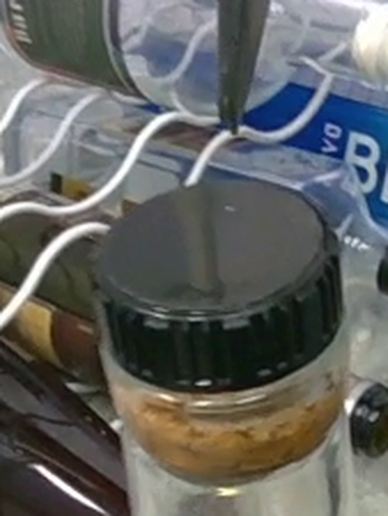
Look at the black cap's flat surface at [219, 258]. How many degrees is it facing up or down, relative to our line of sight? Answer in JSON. {"direction": "up", "degrees": 52}
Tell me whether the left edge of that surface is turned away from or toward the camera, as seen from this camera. away
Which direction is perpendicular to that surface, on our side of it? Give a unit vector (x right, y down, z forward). [-0.20, -0.78, -0.60]
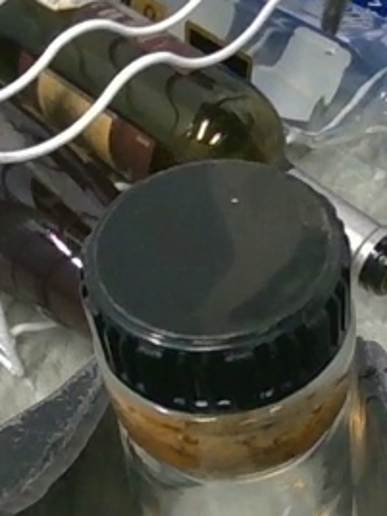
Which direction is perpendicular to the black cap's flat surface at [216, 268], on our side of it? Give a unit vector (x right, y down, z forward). [-0.16, -0.67, -0.73]
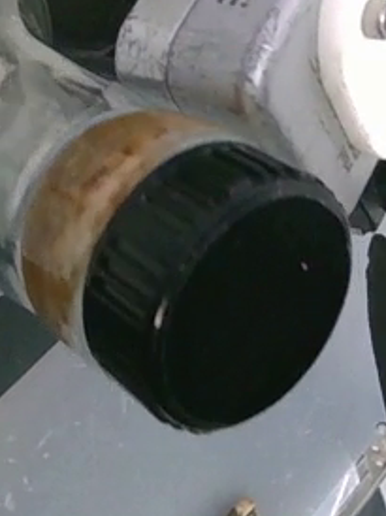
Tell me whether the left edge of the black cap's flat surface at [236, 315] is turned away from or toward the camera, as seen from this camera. toward
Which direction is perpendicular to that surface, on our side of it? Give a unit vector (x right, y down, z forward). [0.58, 0.37, -0.72]
